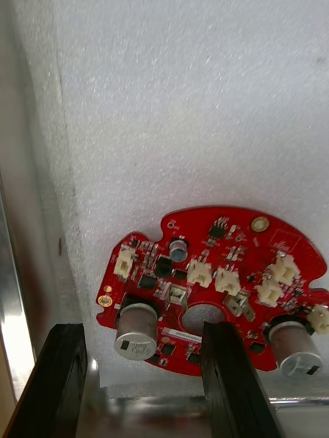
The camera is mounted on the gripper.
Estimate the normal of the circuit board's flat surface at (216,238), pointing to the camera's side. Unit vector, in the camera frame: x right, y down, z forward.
(-0.01, 0.46, -0.89)

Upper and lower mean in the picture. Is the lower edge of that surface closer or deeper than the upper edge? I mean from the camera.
deeper

